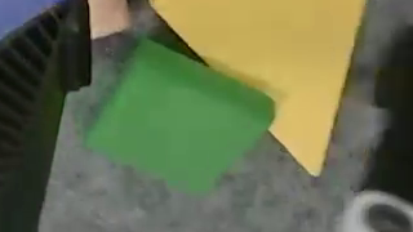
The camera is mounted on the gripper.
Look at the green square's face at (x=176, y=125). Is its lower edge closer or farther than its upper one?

Farther

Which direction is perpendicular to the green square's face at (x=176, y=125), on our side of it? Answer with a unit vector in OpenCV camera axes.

[0.08, 0.68, -0.73]

